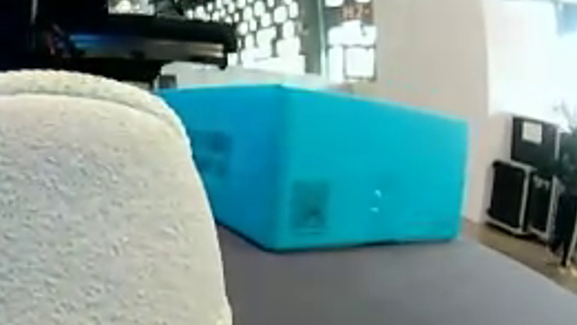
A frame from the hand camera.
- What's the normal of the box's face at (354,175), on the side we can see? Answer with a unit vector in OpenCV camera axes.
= [0.59, 0.14, -0.80]
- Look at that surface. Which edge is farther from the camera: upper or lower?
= Lower
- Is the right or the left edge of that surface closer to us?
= Left
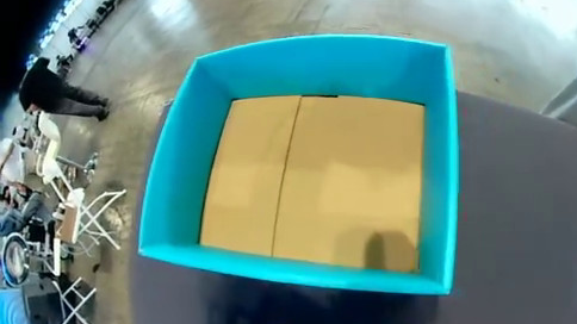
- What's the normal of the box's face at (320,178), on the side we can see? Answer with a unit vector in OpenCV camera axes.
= [-0.30, -0.36, -0.88]
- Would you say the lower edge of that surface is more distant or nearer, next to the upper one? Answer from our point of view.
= Nearer
